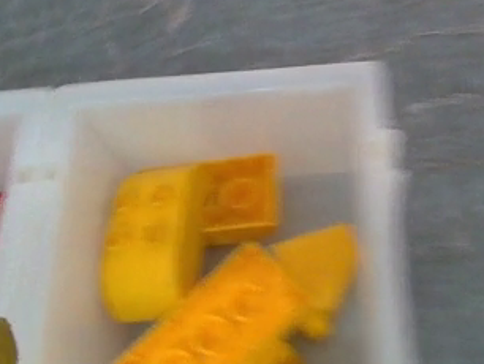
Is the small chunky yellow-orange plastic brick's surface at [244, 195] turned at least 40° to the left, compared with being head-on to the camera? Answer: Nope
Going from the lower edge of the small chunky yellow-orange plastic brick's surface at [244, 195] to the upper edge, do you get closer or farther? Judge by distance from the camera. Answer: Farther
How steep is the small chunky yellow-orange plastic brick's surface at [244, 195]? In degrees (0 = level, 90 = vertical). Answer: 6°
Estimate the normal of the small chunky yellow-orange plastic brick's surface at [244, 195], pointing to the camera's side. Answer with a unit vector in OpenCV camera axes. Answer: (-0.26, -0.32, -0.91)
